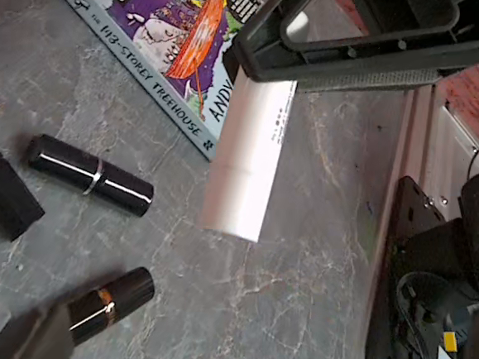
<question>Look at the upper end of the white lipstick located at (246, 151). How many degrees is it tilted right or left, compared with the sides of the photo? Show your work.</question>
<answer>Ends: upper (265, 73); lower (227, 235)
Result: right by 13 degrees</answer>
